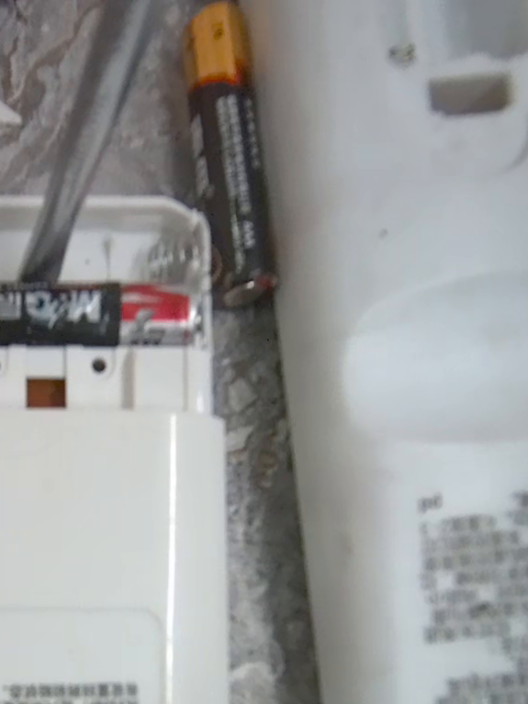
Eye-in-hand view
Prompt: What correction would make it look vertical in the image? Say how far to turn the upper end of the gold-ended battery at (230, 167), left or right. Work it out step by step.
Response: Ends: upper (211, 3); lower (246, 304)
Result: Turn it right by 7 deg.

